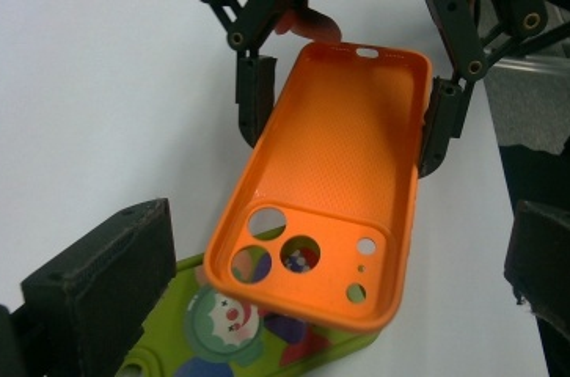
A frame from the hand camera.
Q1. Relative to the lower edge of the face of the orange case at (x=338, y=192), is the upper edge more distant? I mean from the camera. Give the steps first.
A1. Normal (right, down, forward): x=-0.11, y=-0.51, z=-0.86
Result: yes

